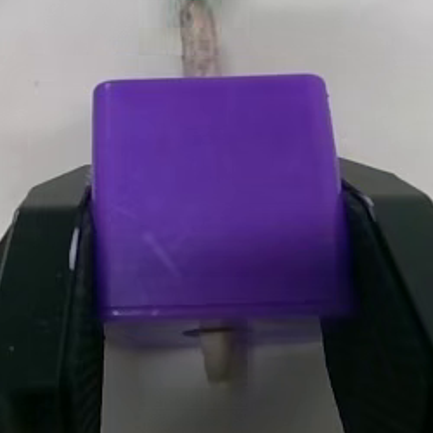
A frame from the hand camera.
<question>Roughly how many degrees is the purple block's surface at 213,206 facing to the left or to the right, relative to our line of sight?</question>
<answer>To the right by 2°</answer>
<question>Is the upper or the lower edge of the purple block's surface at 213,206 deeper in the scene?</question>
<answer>The upper edge</answer>
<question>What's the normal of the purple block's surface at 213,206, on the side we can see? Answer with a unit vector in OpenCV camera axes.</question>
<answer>x=0.04, y=-0.25, z=-0.97</answer>
